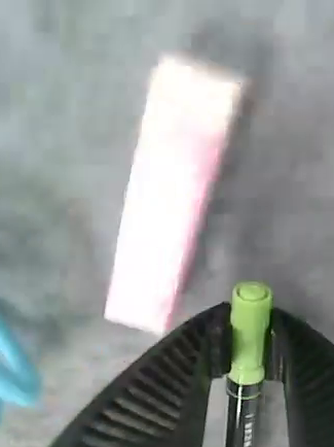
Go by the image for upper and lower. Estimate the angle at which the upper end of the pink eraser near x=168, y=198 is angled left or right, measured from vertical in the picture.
right by 14°

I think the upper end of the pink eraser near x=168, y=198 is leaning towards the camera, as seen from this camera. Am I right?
yes

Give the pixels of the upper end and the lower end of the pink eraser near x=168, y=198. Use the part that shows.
x=201, y=63 and x=135, y=330

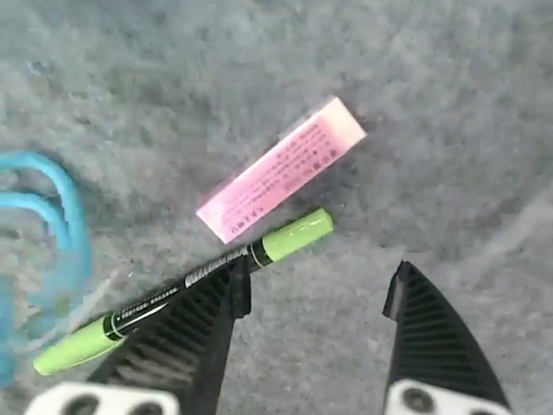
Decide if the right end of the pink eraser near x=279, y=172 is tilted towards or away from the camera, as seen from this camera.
towards

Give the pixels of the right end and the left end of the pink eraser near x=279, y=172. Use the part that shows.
x=352, y=115 and x=209, y=229

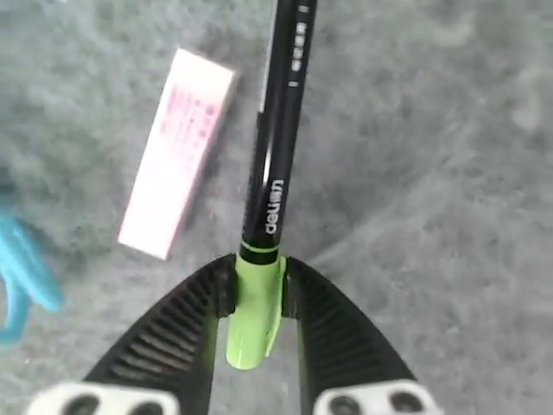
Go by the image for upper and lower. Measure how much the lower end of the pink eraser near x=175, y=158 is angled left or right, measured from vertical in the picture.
left by 18°

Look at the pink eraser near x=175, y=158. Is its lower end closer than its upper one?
no

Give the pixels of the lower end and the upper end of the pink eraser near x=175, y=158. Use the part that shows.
x=142, y=254 and x=207, y=59

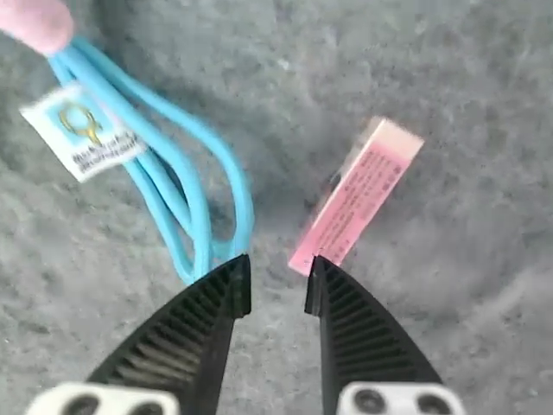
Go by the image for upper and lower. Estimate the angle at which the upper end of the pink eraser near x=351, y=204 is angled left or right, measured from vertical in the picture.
right by 33°

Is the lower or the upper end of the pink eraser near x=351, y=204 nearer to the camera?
upper

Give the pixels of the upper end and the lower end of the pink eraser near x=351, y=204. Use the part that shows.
x=402, y=127 and x=303, y=276

